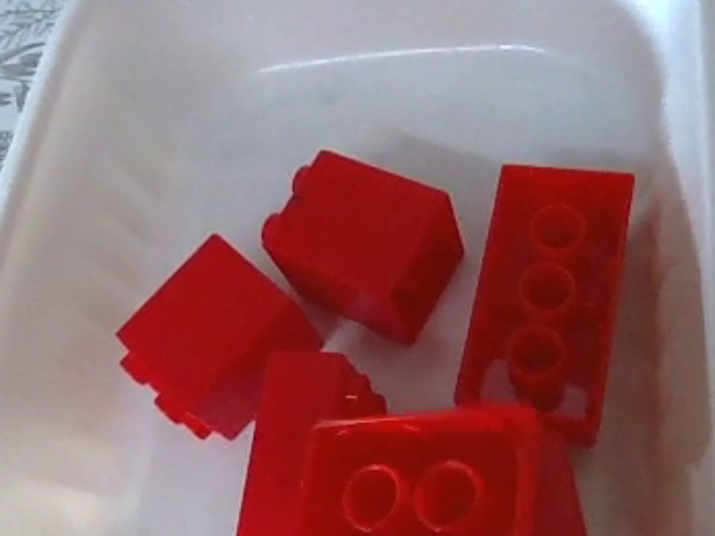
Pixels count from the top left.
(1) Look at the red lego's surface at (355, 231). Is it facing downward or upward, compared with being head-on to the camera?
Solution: up
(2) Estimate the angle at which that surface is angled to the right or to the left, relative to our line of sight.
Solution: 16° left
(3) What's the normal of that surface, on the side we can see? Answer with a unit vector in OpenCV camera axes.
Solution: x=-0.24, y=-0.42, z=-0.87
